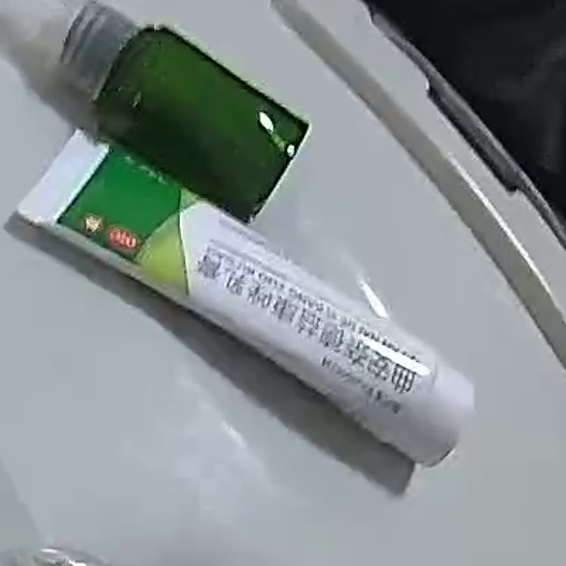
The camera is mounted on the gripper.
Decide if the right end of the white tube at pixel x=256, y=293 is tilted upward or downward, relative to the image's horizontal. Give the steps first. Ends: right x=460, y=439; left x=37, y=164
Result: downward
